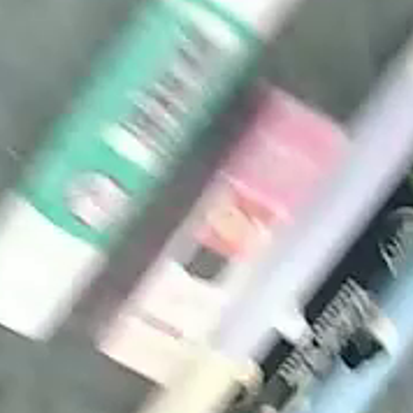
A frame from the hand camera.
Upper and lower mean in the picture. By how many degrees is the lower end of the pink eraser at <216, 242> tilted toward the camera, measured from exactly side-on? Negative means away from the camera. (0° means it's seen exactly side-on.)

-1

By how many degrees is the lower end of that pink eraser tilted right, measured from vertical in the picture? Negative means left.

-37

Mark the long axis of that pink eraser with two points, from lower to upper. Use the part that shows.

<121, 367> and <318, 109>

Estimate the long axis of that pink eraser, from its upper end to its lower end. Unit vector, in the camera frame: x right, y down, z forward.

(-0.59, 0.81, 0.00)

